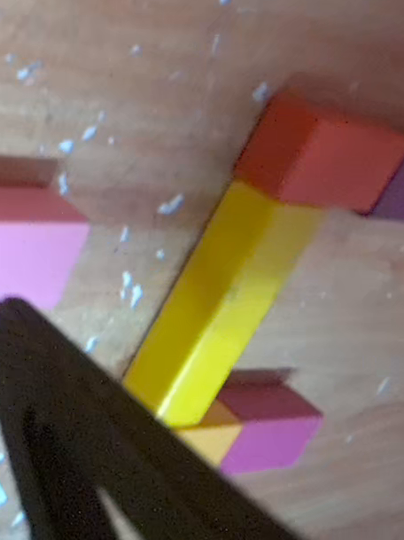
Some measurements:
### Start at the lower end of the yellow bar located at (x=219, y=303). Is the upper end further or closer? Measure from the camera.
Closer

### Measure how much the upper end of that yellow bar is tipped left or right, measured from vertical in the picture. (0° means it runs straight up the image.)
29° right

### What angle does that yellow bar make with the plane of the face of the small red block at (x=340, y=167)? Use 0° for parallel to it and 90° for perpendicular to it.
1°

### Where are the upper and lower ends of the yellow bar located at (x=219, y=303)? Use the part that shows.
(x=282, y=190) and (x=156, y=415)

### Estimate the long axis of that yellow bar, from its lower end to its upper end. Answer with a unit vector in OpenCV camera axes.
x=0.46, y=-0.83, z=-0.32

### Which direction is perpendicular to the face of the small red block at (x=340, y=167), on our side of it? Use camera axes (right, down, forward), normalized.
x=0.74, y=0.55, z=-0.39

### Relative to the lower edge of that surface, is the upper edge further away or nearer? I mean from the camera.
Nearer

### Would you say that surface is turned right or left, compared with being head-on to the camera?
Right

